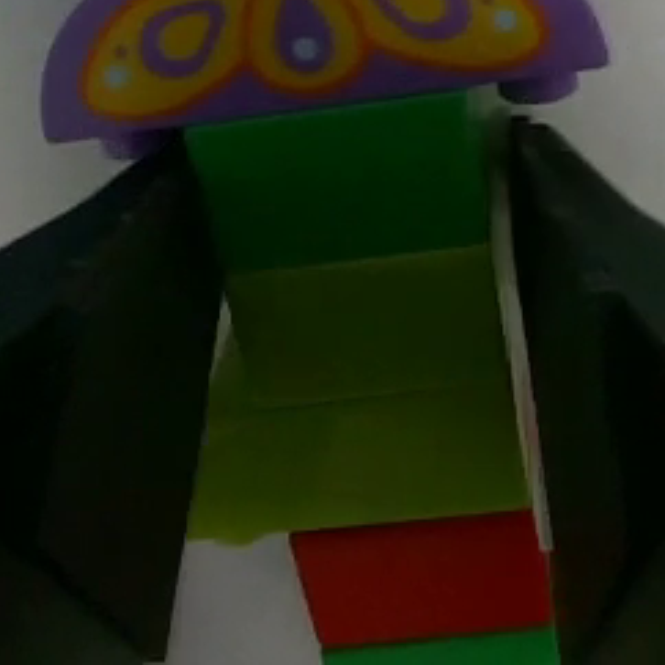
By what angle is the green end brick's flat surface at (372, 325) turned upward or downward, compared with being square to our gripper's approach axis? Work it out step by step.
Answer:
Normal (right, down, forward): (-0.10, 0.55, -0.83)
Fingers: (0.03, -0.92, 0.39)
Result: 33° up
